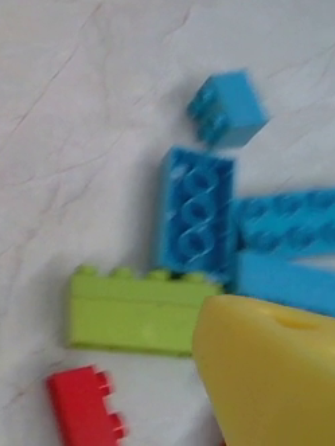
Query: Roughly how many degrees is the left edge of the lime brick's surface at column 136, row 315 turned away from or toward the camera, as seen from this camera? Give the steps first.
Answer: Normal (right, down, forward): [0.30, -0.30, -0.91]
Result: 15° toward
